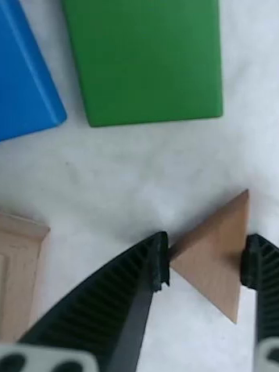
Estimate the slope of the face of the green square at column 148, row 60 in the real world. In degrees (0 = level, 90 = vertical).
1 deg.
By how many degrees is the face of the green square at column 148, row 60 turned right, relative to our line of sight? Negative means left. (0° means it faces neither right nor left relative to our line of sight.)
-6
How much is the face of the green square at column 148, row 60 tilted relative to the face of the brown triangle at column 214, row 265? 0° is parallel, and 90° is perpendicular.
3 deg.
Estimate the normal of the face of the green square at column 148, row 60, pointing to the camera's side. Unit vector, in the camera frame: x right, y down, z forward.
(-0.13, 0.44, -0.89)
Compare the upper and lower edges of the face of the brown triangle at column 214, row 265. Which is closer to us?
Upper.
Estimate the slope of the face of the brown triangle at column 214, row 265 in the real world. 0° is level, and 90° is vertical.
3 deg.
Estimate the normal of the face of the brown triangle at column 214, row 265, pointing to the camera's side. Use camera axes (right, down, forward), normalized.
(-0.08, 0.44, -0.90)
